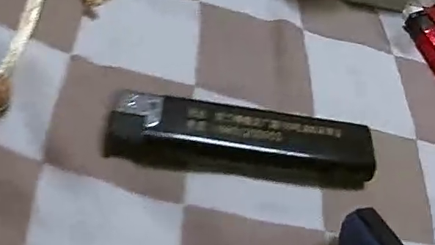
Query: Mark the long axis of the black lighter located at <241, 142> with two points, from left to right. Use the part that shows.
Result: <105, 120> and <377, 161>
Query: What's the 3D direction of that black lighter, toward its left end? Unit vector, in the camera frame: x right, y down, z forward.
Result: (-0.98, -0.16, -0.15)
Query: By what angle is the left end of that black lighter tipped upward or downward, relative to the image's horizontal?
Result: 9 degrees upward
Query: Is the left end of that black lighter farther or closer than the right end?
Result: Closer
